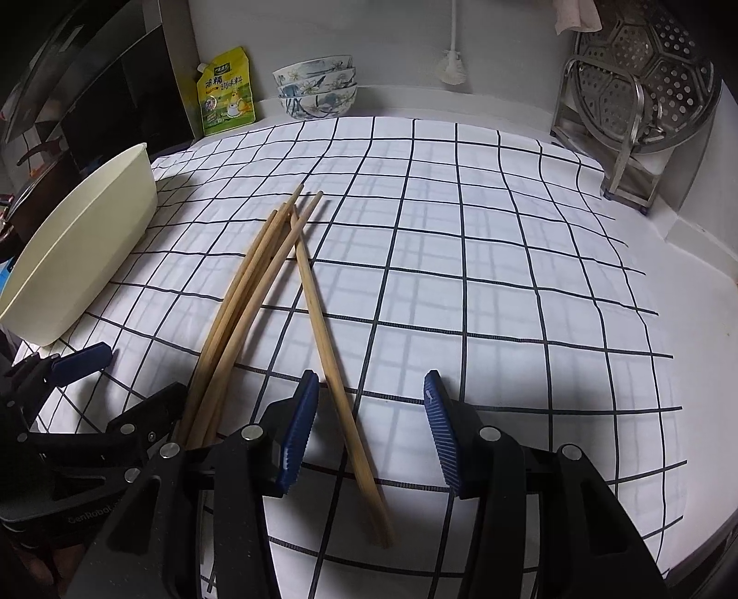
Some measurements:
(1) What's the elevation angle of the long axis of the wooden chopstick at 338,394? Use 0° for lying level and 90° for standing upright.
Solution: 0°
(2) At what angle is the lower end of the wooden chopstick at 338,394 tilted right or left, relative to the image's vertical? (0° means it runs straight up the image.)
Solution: 17° right
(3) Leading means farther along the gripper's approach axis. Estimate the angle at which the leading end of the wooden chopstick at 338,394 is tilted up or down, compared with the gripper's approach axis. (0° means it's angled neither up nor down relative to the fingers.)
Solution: 40° up
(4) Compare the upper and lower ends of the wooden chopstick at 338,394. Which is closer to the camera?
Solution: lower
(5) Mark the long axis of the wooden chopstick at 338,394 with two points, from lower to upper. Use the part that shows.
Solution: 390,546 and 297,236
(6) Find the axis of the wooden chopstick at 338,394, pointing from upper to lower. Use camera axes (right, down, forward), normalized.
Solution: [0.31, 0.74, -0.59]
